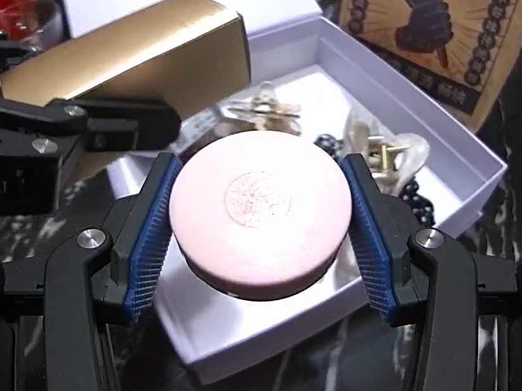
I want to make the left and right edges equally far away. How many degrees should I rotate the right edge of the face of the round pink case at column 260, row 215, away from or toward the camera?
Turn it away from the camera by 3°.
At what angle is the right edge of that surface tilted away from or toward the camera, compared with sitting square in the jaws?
Toward by 3°.
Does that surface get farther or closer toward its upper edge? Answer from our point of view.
Farther.
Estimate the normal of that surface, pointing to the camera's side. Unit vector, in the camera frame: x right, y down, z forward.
(-0.05, -0.47, -0.88)
